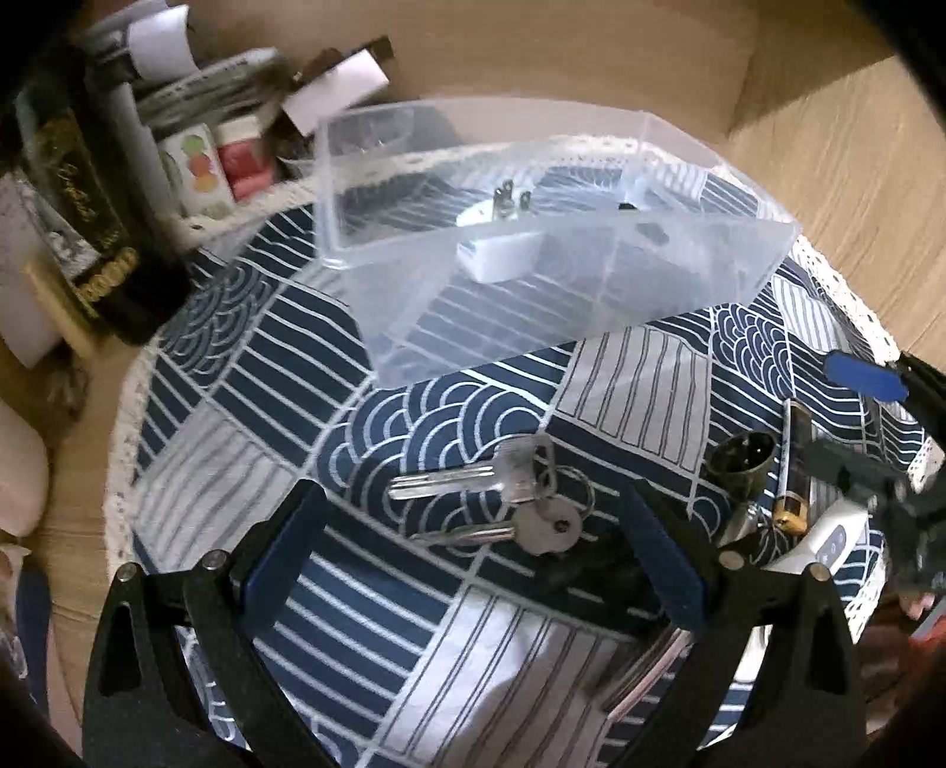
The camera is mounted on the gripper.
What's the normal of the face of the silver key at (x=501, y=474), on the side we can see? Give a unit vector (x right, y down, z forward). x=0.04, y=-0.43, z=-0.90
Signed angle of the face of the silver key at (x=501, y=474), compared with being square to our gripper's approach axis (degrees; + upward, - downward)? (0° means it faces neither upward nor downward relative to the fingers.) 41
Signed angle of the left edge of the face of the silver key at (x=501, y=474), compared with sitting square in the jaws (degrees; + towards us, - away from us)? 1
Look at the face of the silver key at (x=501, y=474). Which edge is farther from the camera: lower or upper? upper
